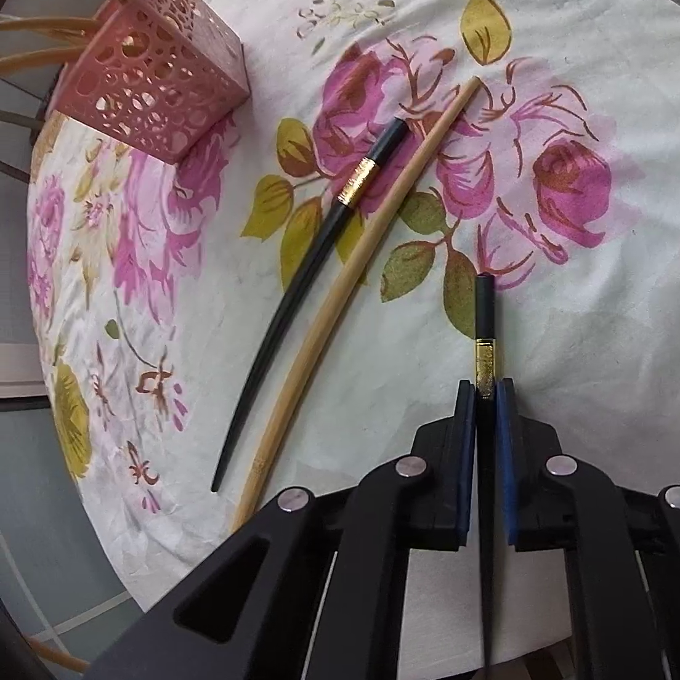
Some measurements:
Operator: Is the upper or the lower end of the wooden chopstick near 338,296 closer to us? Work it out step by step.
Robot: Ends: lower 238,533; upper 478,77
Axis, upper to lower (right, down, forward): [-0.45, 0.85, 0.26]
Result: The upper end
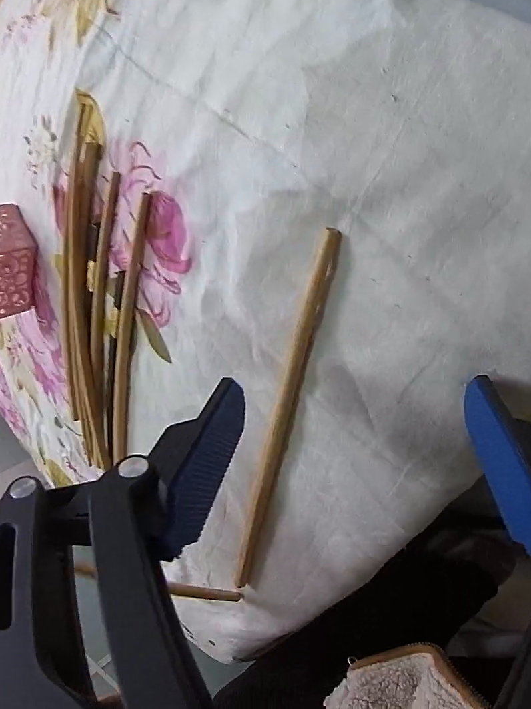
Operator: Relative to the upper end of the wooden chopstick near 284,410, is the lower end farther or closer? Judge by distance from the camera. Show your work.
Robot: Ends: lower 239,588; upper 335,229
Axis, upper to lower (right, down, forward): [-0.19, 0.82, 0.54]
Result: Farther
